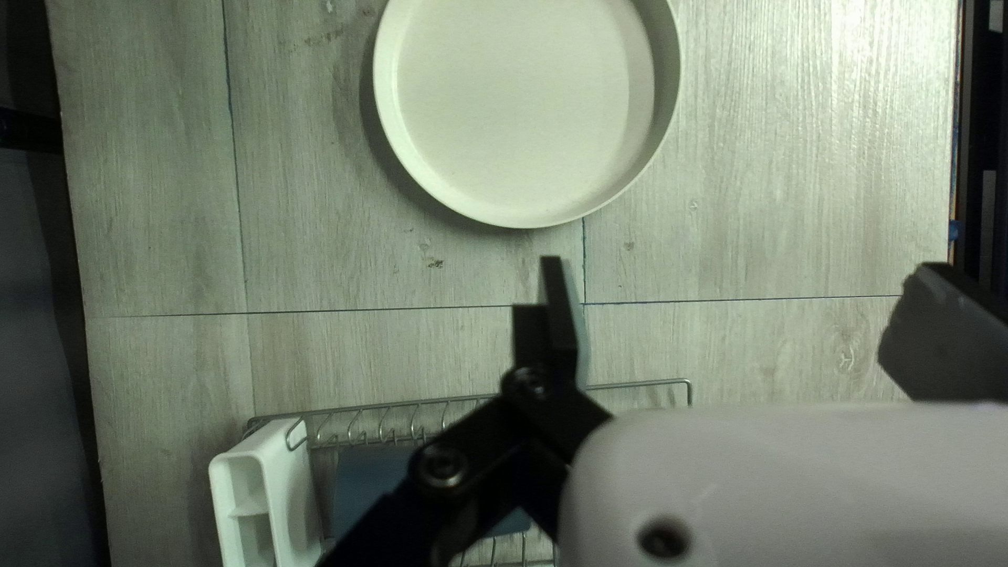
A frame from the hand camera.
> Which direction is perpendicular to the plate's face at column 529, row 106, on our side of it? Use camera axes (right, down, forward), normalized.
(-0.03, 0.10, -0.99)
